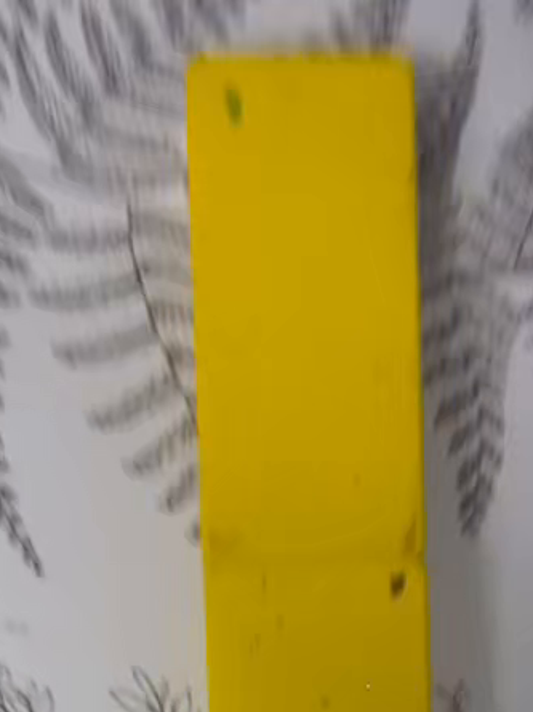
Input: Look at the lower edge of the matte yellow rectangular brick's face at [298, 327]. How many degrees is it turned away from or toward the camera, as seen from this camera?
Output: toward by 25°
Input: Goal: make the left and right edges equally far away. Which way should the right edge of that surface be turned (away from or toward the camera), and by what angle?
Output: turn it away from the camera by 2°
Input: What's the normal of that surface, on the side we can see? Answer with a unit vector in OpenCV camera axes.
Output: (-0.05, -0.41, -0.91)
